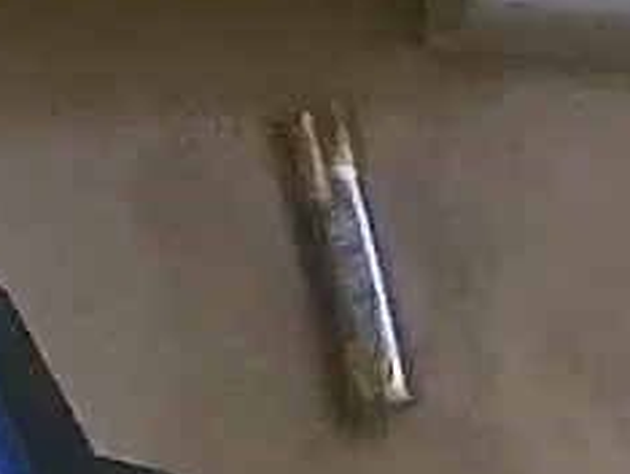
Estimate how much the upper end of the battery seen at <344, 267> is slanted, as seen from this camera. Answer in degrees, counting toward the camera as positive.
-2
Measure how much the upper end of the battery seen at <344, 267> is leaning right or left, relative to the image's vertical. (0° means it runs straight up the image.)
left by 14°
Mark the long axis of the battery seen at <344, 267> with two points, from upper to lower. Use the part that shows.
<304, 109> and <380, 426>
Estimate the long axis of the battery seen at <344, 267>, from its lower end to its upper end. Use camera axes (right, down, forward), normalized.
x=-0.26, y=-0.96, z=0.05
